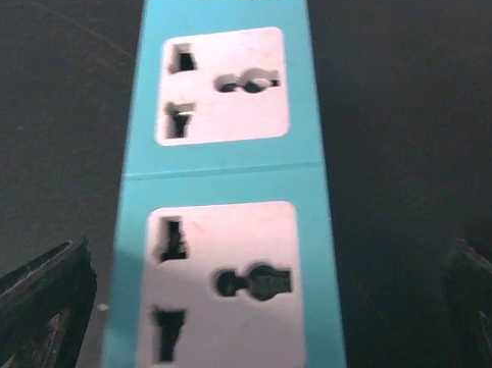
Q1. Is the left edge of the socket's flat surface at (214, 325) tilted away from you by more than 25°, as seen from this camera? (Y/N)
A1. N

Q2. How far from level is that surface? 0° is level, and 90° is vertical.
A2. 2°.

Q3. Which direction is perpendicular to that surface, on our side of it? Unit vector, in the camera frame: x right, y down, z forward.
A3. [-0.17, -0.31, -0.94]

